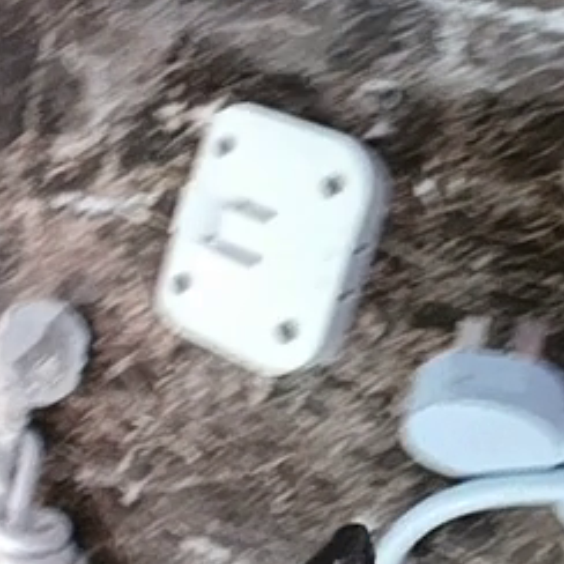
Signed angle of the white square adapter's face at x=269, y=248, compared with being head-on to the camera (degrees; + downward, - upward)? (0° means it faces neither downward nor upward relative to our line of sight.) -3
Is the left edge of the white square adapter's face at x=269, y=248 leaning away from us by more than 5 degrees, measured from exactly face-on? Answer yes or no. Yes
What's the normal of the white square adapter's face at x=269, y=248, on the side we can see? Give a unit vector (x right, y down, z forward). [-0.48, -0.01, -0.88]
